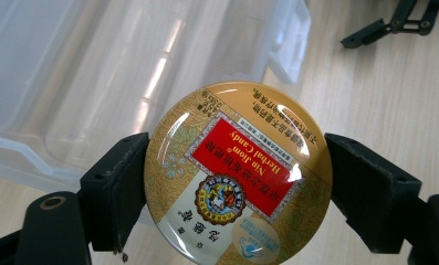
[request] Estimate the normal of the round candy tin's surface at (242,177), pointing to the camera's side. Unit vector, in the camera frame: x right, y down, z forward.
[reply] (0.06, -0.06, -1.00)
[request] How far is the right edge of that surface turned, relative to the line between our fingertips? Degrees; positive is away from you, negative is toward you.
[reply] 2
